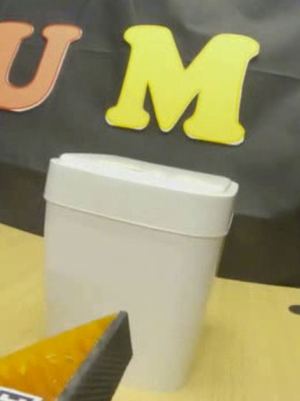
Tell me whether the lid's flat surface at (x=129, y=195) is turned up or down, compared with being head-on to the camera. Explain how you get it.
Normal (right, down, forward): [-0.26, 0.16, -0.95]
Result: Down.
